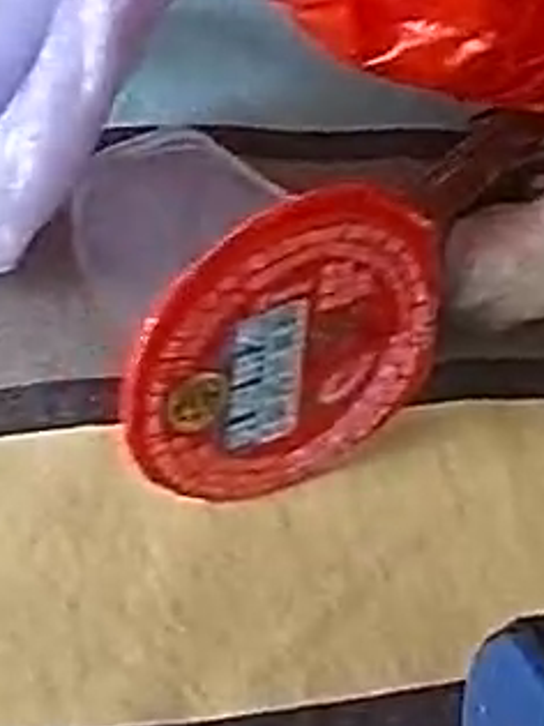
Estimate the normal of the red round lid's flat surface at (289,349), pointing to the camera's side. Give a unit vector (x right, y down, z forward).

(0.52, 0.56, -0.64)

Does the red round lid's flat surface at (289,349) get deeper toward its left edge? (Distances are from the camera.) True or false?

false

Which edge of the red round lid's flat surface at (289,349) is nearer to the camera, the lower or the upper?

upper

